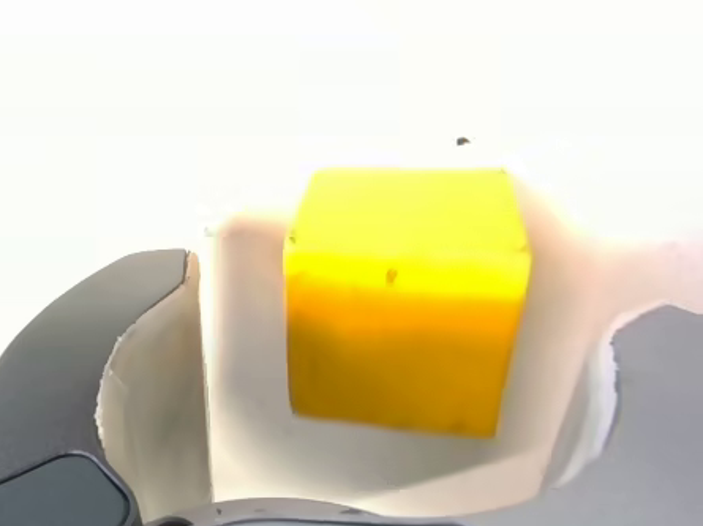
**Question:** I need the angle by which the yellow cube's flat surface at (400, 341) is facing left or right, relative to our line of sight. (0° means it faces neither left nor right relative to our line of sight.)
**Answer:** 3° left

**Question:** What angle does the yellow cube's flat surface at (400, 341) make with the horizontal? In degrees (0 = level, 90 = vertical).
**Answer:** 3°

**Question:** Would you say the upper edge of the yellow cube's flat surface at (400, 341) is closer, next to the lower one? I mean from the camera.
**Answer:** yep

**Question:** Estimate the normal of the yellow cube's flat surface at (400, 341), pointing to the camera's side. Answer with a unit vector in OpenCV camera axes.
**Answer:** [-0.10, 0.43, -0.90]

